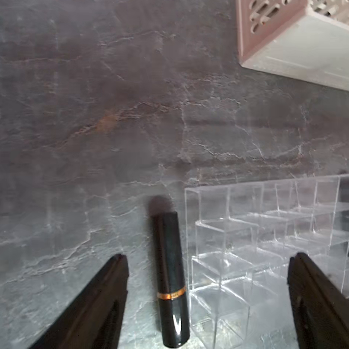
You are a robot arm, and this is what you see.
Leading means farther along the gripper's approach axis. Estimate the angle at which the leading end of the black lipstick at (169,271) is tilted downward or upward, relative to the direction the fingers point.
up by 54 degrees
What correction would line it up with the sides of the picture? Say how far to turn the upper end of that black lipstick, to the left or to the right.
turn it right by 5 degrees
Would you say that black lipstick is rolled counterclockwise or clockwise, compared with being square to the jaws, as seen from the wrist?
CCW
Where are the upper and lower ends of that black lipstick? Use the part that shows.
(163,208) and (176,348)
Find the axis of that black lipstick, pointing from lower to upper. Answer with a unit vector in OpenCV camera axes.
x=-0.12, y=-0.99, z=-0.01
